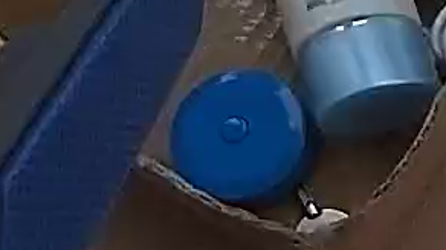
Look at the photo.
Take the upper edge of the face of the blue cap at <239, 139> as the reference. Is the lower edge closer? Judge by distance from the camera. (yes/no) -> yes
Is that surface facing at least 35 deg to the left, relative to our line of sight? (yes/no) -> no
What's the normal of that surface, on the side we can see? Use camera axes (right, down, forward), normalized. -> (-0.35, -0.35, -0.87)
